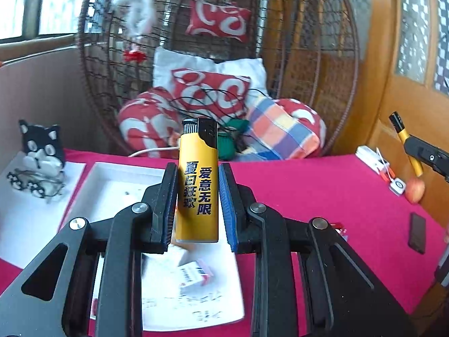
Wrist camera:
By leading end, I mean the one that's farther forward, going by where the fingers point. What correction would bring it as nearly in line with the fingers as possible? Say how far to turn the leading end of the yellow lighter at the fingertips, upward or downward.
Turn it 48 degrees downward

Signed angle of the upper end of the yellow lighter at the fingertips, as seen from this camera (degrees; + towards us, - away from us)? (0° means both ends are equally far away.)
-11

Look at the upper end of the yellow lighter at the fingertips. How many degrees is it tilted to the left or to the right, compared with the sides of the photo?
1 degree to the right

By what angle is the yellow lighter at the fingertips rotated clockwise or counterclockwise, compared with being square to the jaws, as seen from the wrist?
1 degree clockwise

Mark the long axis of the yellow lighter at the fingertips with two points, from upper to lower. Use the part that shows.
(199, 117) and (197, 242)

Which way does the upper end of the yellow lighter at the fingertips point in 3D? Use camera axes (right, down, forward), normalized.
(-0.03, -0.97, 0.23)

